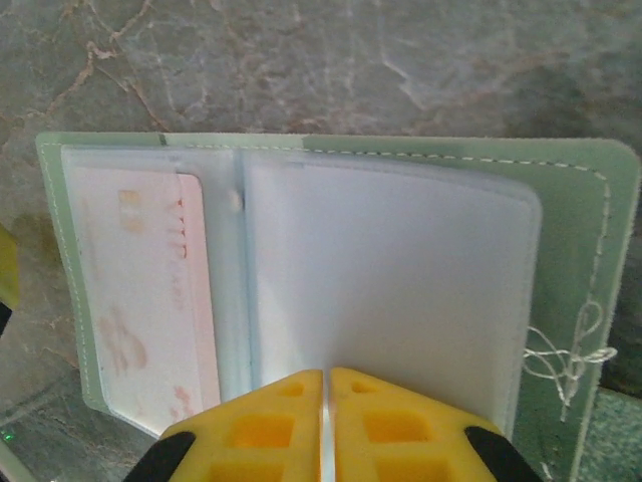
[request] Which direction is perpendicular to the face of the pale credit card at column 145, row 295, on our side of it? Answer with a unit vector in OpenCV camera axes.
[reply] x=-0.52, y=0.22, z=-0.83
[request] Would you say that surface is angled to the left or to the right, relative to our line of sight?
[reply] left
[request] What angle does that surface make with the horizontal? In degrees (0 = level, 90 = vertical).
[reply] 0°
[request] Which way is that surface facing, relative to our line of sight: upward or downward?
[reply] down
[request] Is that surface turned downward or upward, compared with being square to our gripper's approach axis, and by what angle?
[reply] 12° up
